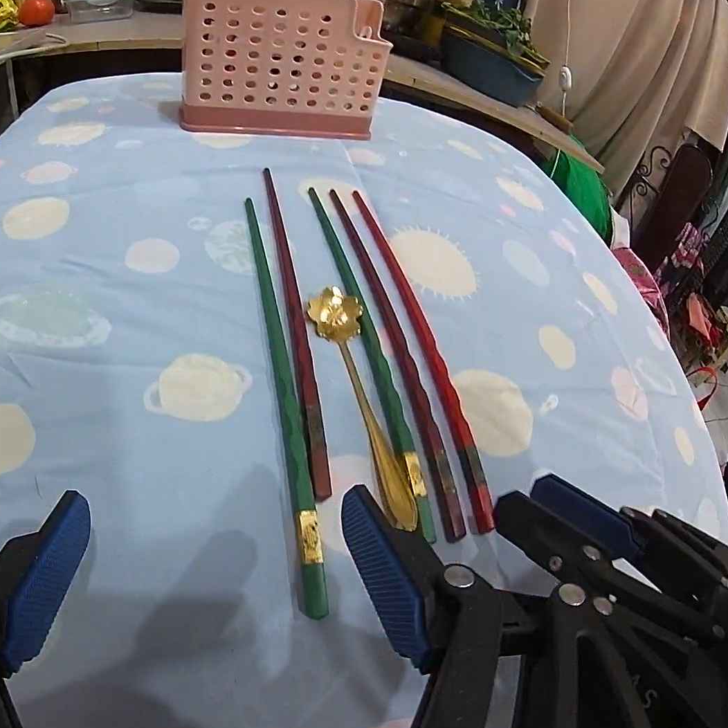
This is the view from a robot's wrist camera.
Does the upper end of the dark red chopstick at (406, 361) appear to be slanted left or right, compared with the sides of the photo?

left

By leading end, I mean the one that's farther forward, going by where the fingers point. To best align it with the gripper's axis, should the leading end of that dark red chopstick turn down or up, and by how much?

turn it down by 41°

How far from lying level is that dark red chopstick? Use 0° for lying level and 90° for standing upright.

0°

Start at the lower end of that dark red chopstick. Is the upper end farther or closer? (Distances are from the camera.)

farther

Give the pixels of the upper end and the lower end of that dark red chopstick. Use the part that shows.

(330, 189) and (458, 540)

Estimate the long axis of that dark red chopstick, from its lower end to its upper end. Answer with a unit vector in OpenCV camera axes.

[-0.26, -0.81, 0.53]

